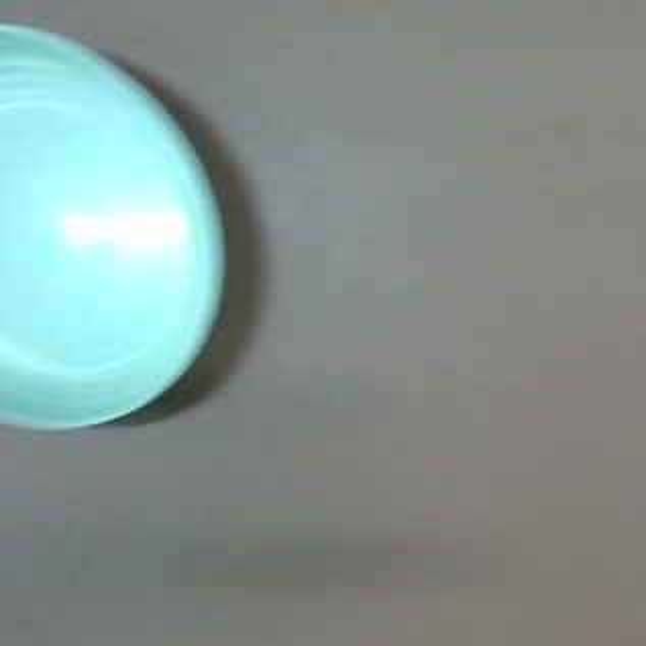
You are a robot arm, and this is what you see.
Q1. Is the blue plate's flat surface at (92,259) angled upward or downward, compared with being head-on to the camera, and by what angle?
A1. 0°

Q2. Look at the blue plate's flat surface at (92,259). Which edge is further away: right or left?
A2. left

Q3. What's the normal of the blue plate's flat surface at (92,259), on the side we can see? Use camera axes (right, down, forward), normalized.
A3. [-0.39, 0.03, -0.92]

